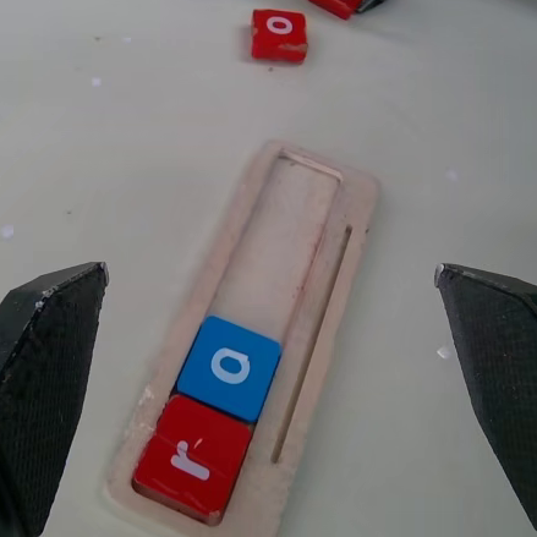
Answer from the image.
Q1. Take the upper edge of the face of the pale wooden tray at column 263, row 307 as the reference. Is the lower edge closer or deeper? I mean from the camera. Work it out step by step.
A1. Normal (right, down, forward): (0.19, -0.42, -0.89)
Result: closer

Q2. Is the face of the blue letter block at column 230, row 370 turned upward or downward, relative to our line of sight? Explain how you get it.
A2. Normal (right, down, forward): (0.19, -0.41, -0.89)
Result: up

